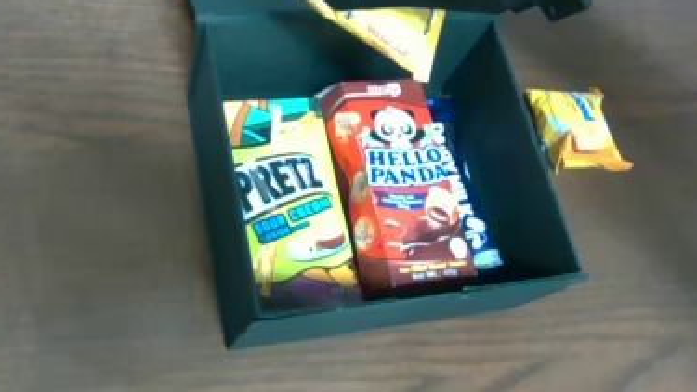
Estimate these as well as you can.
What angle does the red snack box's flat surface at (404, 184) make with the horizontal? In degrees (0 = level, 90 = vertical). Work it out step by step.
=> Normal (right, down, forward): (0.33, -0.39, -0.86)
Up: (0.32, -0.41, -0.86)
Result: 1 deg
